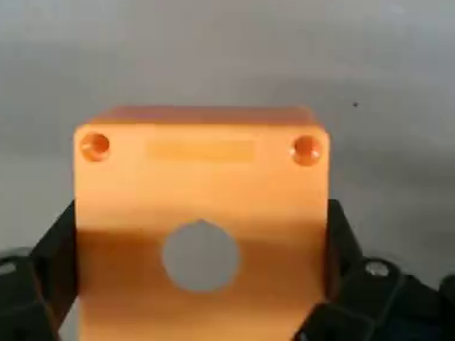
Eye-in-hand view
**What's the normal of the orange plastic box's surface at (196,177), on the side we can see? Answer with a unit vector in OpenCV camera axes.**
(-0.02, 0.28, -0.96)

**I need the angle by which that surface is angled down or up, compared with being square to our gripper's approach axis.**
4° up

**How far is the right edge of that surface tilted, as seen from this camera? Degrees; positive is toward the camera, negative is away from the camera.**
5

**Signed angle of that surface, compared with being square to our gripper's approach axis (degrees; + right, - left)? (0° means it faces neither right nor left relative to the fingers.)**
0

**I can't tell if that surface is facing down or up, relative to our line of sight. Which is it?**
down

